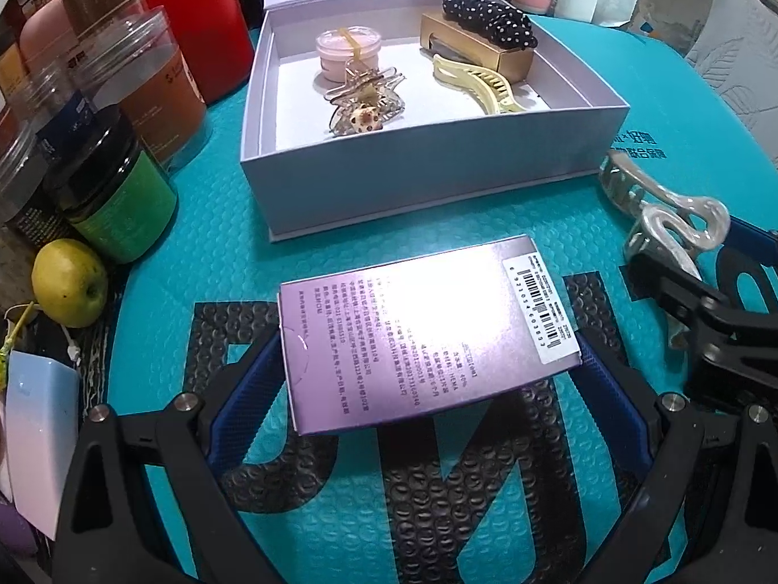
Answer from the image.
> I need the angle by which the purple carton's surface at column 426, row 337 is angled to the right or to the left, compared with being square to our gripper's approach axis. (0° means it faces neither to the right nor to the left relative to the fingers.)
To the right by 2°
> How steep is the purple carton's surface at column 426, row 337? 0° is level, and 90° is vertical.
4°
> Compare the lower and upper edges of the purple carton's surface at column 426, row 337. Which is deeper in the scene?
The upper edge
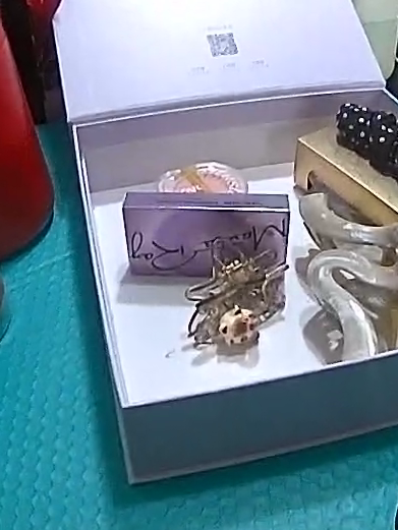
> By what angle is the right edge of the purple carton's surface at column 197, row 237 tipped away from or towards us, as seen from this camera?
Towards us by 4°
